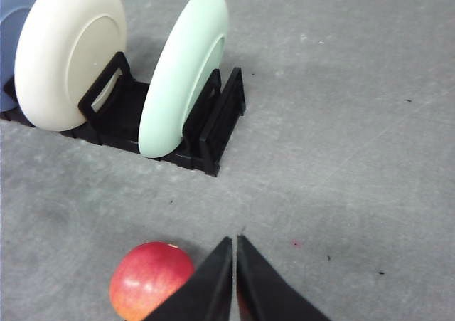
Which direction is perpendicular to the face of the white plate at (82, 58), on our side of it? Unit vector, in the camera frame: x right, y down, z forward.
[0.92, 0.40, -0.02]
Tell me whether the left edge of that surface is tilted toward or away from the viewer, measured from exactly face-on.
Toward the viewer
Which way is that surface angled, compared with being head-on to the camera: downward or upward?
Downward
